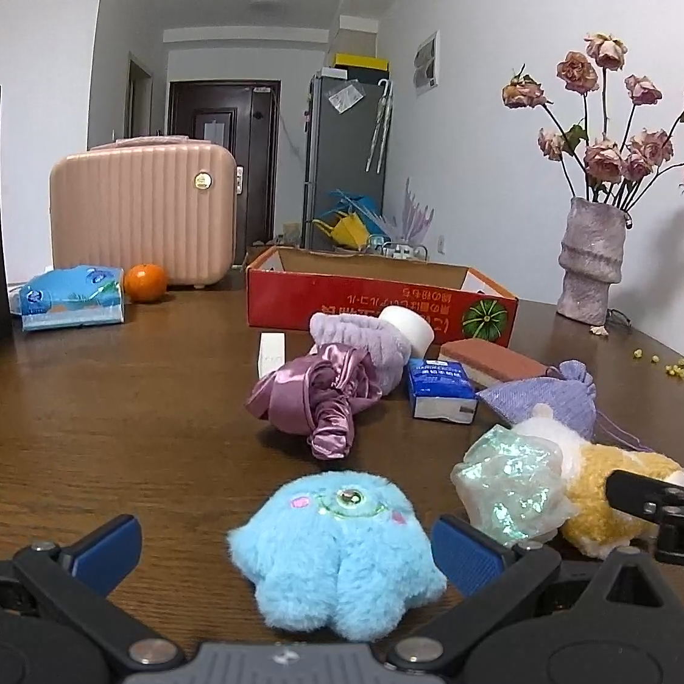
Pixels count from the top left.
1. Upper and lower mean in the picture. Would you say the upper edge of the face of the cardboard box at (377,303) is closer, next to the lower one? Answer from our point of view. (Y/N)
Y
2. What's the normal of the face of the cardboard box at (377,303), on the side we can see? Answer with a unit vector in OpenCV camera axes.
[0.00, 0.37, -0.93]
